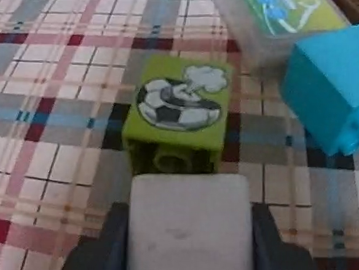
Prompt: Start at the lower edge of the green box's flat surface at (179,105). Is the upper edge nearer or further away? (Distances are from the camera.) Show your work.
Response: Normal (right, down, forward): [-0.04, -0.56, -0.82]
Result: further away

